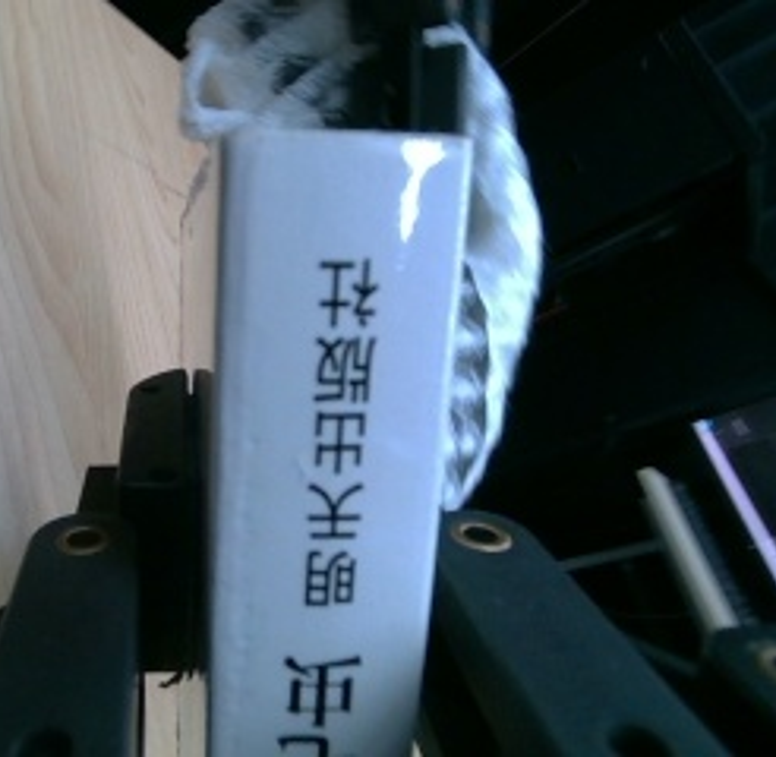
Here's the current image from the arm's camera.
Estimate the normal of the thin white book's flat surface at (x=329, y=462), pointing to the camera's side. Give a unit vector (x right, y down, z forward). [0.32, 0.22, -0.92]
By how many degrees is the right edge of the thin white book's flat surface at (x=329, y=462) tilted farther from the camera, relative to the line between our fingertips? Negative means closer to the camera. 2
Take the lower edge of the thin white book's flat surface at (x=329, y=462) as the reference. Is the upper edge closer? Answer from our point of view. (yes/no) yes
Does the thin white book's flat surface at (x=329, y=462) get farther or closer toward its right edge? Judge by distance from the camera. farther
